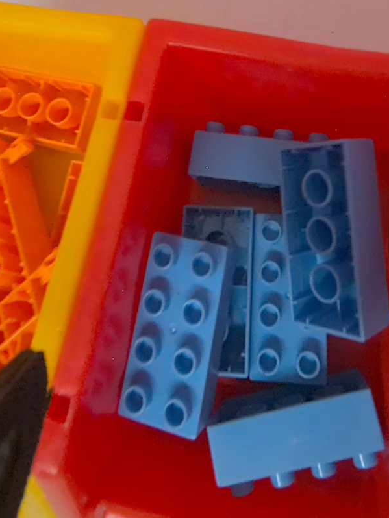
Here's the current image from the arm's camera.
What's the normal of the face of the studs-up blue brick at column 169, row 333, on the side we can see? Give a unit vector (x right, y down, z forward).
[-0.21, 0.01, -0.98]
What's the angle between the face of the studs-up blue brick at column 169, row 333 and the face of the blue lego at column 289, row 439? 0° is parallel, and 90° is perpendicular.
3 deg.
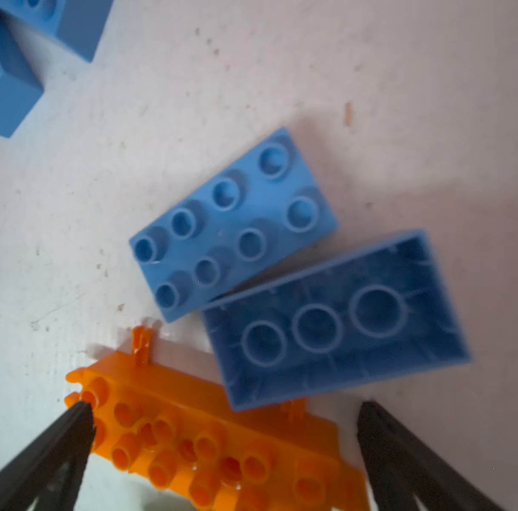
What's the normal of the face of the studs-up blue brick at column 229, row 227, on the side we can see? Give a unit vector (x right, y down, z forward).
[-0.21, 0.07, -0.98]
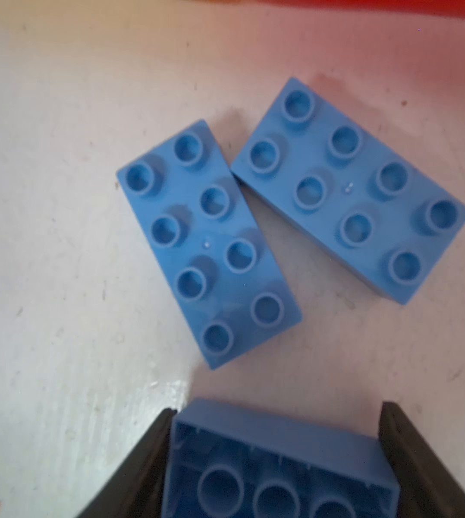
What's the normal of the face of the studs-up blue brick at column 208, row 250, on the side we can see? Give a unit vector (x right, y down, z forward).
[-0.17, -0.02, -0.99]
